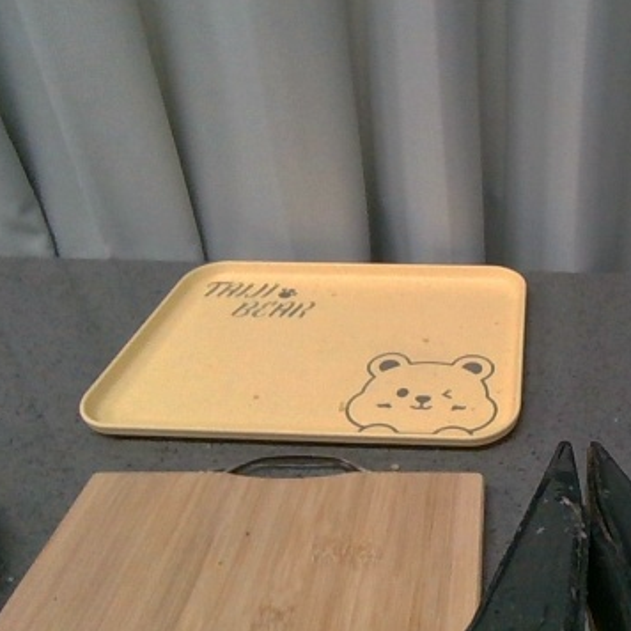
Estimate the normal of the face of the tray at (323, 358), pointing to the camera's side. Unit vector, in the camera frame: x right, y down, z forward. [-0.15, -0.84, -0.52]
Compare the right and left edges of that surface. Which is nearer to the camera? The right edge
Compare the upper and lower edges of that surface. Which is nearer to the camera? The lower edge
